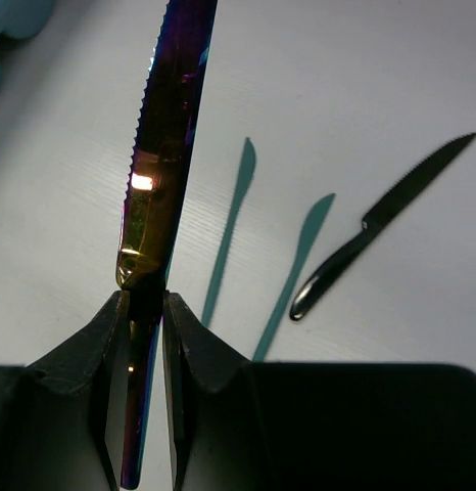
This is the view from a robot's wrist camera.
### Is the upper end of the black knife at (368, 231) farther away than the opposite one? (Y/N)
Y

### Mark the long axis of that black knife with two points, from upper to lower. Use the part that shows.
(466, 128) and (287, 315)

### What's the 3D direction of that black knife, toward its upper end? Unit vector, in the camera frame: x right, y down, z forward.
[0.68, -0.71, 0.18]

